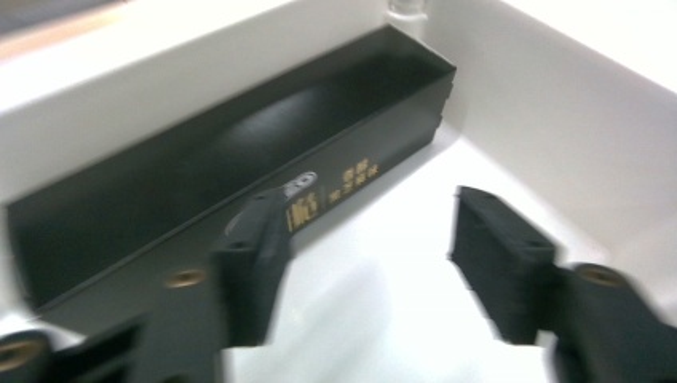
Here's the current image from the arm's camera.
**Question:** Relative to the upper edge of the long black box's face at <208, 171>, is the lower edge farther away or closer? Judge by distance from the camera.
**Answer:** closer

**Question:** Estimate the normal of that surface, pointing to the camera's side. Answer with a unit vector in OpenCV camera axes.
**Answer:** x=0.00, y=-0.54, z=-0.84

